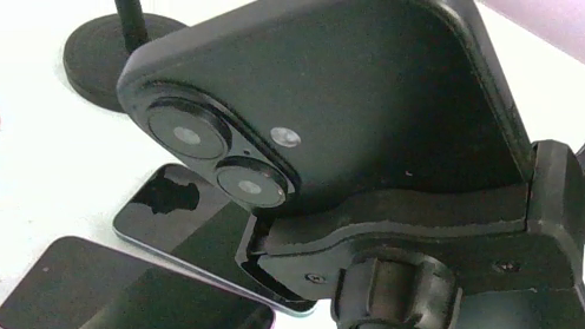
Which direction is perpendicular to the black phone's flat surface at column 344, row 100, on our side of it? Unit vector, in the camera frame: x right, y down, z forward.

x=-0.25, y=0.75, z=-0.61

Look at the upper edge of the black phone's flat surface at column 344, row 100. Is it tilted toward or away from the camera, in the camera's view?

Toward the camera

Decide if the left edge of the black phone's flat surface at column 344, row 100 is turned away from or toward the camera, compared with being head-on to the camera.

Away from the camera

